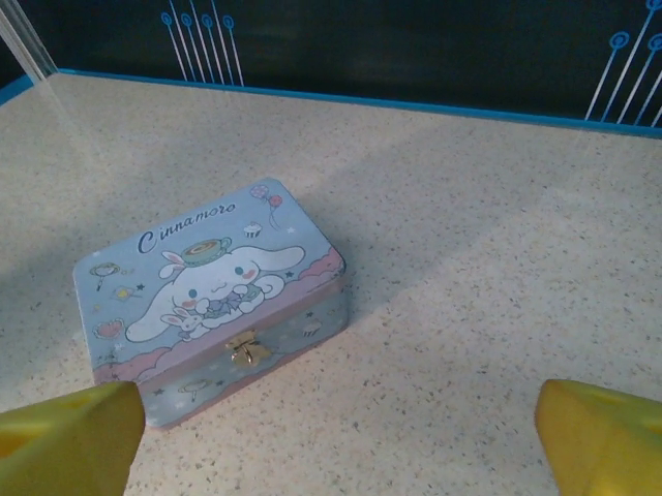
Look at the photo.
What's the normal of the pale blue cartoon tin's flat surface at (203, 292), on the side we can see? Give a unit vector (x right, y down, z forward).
[-0.09, -0.65, -0.75]
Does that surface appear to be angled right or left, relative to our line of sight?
Left.
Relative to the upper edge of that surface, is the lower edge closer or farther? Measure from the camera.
Closer.
